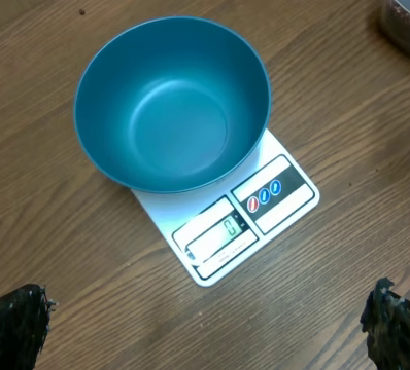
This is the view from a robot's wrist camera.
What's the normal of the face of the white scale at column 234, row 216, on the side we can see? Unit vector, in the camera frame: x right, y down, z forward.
x=-0.02, y=-0.21, z=-0.98
